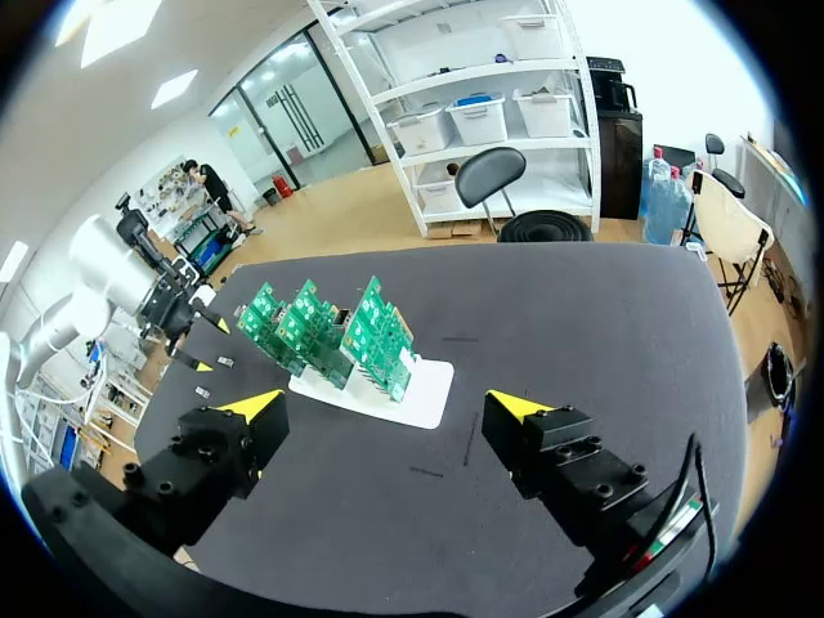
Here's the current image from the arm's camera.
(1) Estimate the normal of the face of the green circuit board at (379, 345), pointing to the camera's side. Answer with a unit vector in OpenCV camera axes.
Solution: (0.91, 0.05, -0.41)
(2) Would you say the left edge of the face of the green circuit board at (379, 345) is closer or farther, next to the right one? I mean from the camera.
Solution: Closer.
